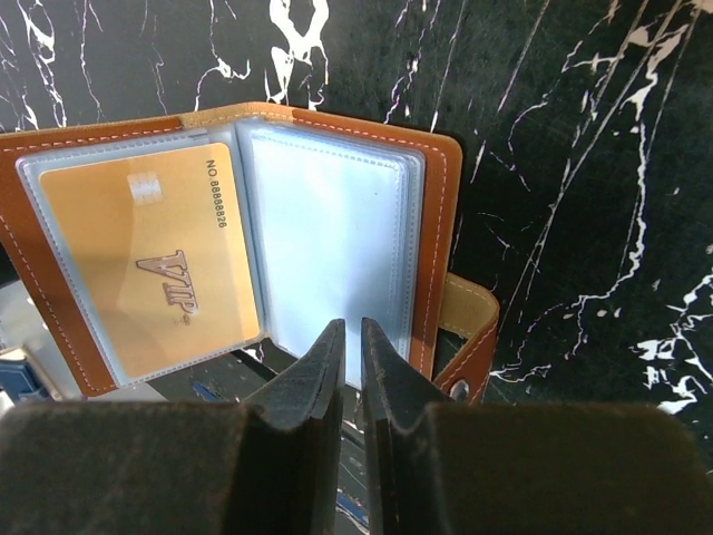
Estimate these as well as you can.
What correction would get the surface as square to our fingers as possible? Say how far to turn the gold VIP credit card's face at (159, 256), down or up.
Turn it 15° down.
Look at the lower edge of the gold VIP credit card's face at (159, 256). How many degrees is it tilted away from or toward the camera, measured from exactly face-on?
28° away from the camera.
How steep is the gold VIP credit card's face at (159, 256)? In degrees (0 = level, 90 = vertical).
63°.
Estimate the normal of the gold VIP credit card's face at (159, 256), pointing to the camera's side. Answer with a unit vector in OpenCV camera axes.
x=0.49, y=0.48, z=-0.72
